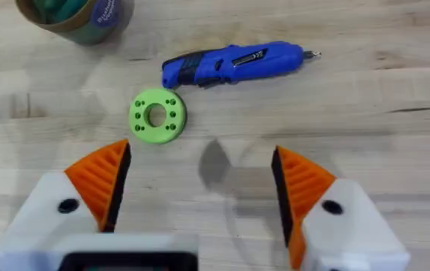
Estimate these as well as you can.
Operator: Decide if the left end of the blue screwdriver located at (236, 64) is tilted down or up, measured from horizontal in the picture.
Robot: down
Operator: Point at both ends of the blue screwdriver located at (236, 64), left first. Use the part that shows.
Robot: (161, 75) and (320, 52)
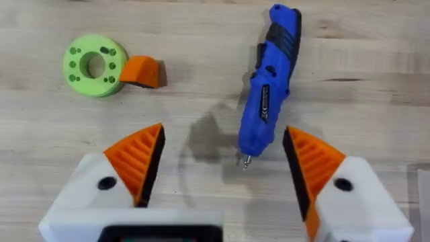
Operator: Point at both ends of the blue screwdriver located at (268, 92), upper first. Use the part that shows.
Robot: (294, 7) and (244, 169)
